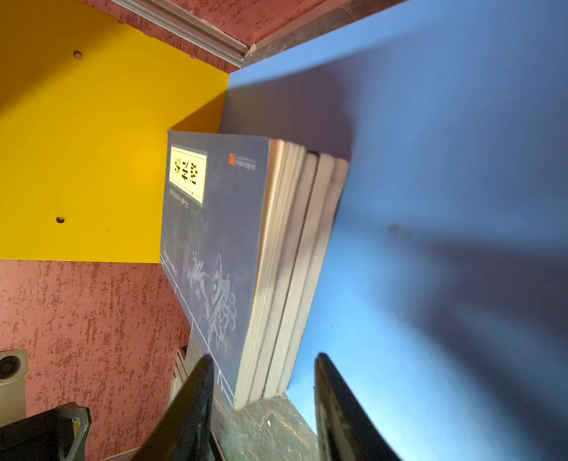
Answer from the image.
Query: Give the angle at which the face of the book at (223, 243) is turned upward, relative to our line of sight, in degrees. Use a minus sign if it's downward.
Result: -4
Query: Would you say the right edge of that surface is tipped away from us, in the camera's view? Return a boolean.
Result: False
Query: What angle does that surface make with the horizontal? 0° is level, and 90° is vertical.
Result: 5°
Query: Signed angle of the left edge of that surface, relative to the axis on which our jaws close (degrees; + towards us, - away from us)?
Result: -58
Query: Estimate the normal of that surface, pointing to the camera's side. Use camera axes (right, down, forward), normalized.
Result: [-0.79, 0.01, -0.62]
